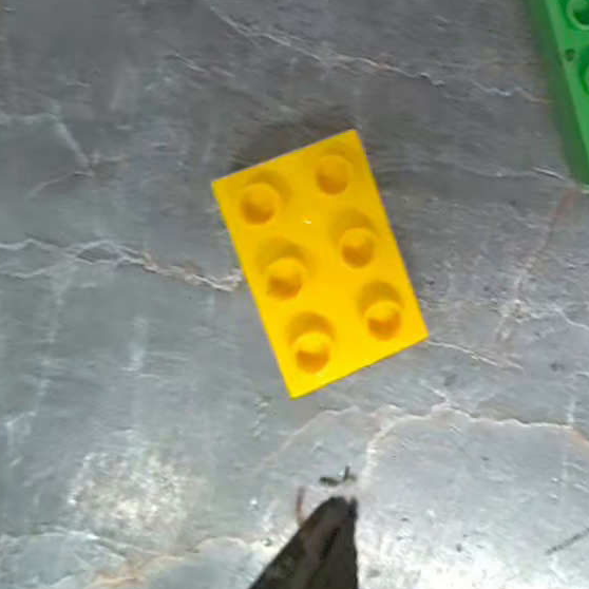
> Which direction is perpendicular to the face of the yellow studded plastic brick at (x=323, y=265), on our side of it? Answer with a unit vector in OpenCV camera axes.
[-0.07, 0.14, -0.99]
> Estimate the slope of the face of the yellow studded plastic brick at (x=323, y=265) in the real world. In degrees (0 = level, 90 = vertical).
2 deg
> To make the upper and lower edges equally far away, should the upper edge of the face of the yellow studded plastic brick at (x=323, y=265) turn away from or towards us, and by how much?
turn it away from us by 6 deg
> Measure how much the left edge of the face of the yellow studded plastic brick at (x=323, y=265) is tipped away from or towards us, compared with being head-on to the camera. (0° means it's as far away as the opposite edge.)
away from us by 2 deg
